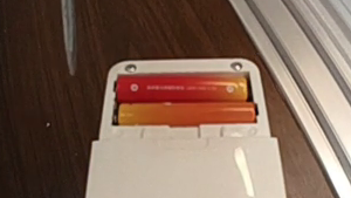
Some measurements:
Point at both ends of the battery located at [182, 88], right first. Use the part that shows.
[248, 88] and [116, 90]
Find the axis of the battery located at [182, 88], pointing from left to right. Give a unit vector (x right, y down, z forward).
[1.00, -0.02, 0.02]
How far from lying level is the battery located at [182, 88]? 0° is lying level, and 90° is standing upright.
3 degrees
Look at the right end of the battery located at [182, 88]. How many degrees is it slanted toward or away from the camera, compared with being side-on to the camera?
2 degrees away from the camera
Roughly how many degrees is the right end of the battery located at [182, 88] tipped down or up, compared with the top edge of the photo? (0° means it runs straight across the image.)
1 degree up
